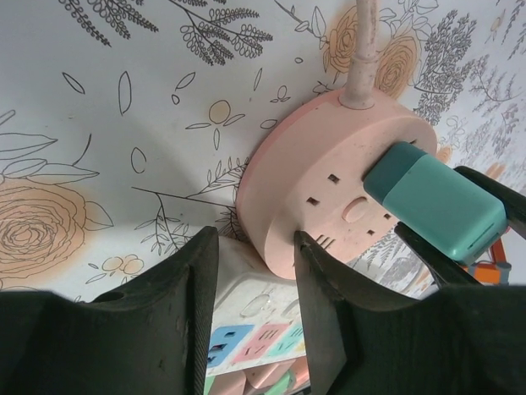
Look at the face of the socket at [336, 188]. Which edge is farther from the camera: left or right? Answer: Right.
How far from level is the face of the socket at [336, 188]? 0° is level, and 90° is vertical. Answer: 6 degrees.
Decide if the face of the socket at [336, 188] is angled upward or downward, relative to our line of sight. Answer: Down.
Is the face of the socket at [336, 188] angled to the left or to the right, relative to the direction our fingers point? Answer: Right.
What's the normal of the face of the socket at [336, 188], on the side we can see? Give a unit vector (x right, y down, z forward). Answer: (0.47, 0.63, -0.62)
